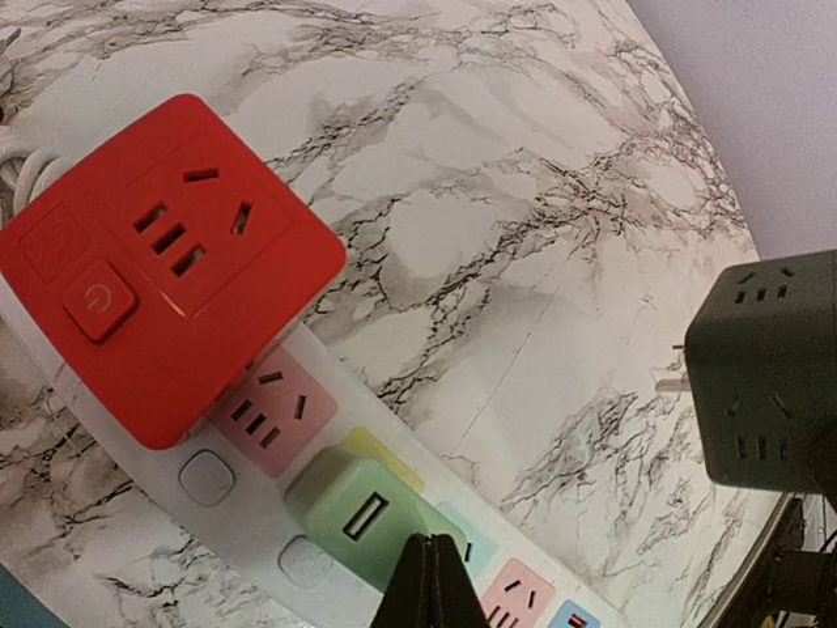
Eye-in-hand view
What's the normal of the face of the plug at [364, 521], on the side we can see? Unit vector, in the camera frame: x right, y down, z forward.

[0.33, -0.26, -0.91]

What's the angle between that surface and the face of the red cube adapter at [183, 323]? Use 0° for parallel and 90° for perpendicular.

5 degrees

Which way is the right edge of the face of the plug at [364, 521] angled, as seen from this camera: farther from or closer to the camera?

farther from the camera

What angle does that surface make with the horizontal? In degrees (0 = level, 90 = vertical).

5 degrees

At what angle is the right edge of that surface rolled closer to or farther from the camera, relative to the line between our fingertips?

farther from the camera by 21 degrees

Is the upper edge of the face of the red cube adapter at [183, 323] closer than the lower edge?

no

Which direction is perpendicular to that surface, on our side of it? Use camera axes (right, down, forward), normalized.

[0.42, -0.22, -0.88]

